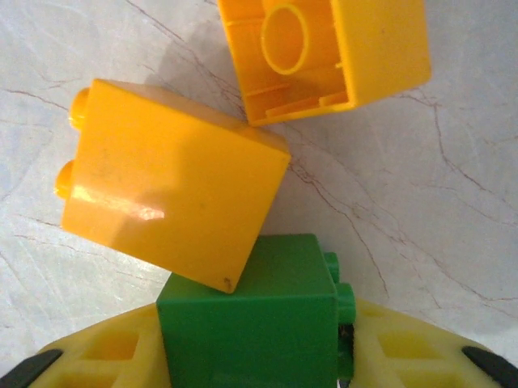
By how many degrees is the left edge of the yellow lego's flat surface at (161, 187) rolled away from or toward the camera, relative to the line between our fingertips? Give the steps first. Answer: Normal (right, down, forward): [-0.04, 0.23, -0.97]
Line between the fingertips: [1.00, -0.01, 0.00]
Result: 2° away
